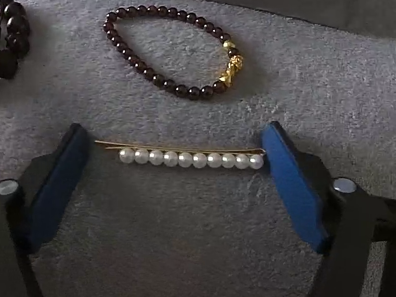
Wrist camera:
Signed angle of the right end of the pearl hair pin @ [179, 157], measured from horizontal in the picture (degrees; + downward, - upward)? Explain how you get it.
Ends: right [264, 160]; left [94, 148]
Result: 4

